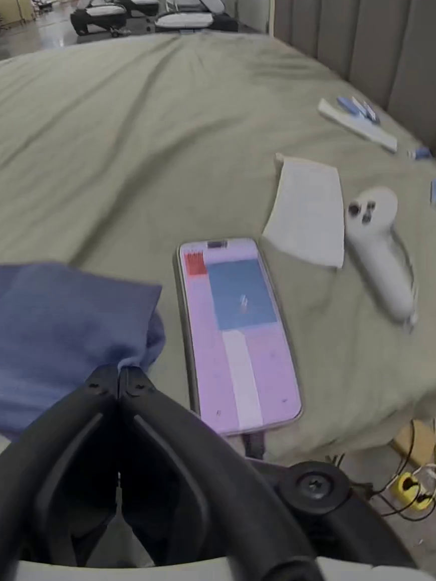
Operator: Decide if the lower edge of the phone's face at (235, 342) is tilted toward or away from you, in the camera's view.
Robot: Toward
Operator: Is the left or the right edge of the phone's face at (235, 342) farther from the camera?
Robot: Right
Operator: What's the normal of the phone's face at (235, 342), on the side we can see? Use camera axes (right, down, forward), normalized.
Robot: [0.15, -0.49, -0.86]
